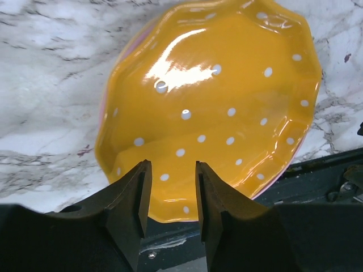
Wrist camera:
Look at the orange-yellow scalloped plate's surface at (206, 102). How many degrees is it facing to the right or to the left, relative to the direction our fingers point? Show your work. Normal (right, down, forward): x=0.36, y=0.47, z=-0.80
Fingers: x=0.00, y=-0.76, z=0.65
Result: 23° right
